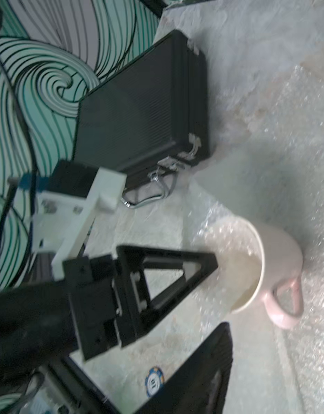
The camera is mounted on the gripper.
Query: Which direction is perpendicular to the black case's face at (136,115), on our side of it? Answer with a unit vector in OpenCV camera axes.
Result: x=-0.81, y=-0.19, z=-0.55
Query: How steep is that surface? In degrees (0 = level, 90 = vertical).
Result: 1°
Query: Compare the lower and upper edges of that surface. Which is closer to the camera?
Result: the lower edge
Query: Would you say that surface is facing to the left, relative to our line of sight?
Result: yes
